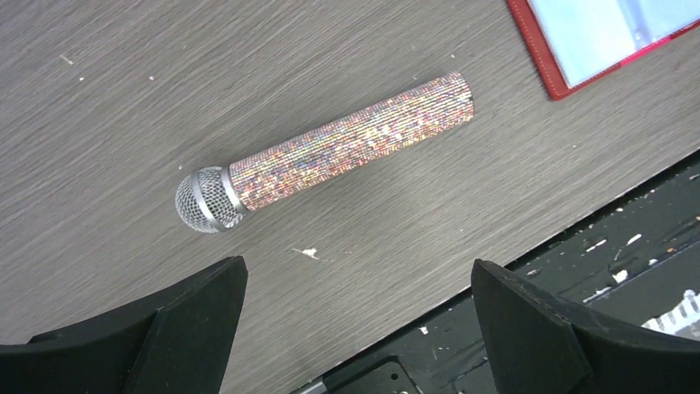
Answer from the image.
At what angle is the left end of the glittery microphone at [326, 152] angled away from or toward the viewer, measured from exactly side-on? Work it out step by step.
Ends: left [180, 216]; right [469, 89]
Axis, right to left (right, down, forward): [-0.92, 0.40, 0.03]
Result: Away by 2 degrees.
